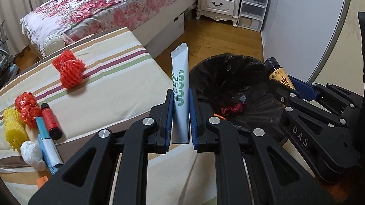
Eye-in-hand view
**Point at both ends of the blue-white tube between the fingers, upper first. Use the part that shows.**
181,43 and 181,143

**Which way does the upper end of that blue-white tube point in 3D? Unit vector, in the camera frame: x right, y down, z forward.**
(0.00, -0.94, 0.33)

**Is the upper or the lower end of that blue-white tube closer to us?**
The lower end

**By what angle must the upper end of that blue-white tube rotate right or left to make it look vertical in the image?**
0°

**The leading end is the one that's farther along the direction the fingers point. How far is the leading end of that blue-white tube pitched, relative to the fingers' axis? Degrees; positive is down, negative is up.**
-38

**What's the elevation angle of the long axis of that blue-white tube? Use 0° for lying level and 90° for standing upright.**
13°

